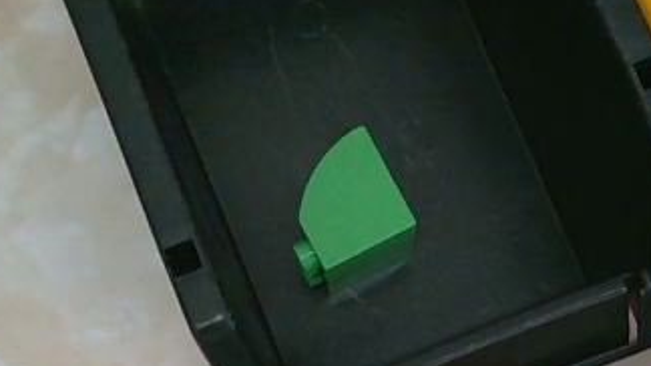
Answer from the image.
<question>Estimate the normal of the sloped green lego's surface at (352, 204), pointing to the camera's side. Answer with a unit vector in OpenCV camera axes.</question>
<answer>x=-0.09, y=-0.25, z=-0.97</answer>
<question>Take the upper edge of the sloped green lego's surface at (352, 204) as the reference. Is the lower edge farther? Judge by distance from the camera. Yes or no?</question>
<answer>No</answer>
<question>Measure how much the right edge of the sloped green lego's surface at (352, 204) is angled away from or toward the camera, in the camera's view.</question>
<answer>Toward the camera by 3 degrees</answer>
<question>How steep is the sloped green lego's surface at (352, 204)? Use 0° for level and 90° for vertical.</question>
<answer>6 degrees</answer>
